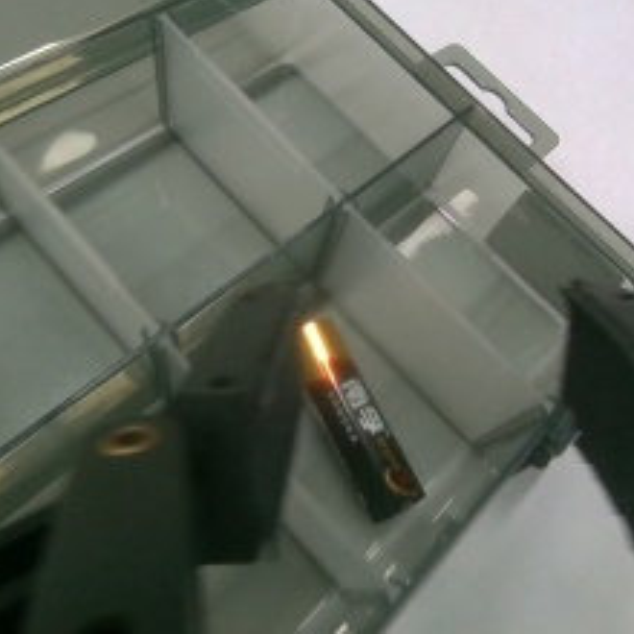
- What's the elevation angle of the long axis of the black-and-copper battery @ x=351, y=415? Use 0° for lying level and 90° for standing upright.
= 1°
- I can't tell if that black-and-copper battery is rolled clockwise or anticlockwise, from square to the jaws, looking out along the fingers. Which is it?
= Anticlockwise
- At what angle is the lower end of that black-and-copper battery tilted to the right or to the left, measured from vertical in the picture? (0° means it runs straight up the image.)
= Right by 27°
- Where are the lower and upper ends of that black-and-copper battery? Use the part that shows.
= x=401, y=510 and x=304, y=325
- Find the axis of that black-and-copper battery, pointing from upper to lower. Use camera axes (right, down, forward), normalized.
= x=0.45, y=0.86, z=-0.23
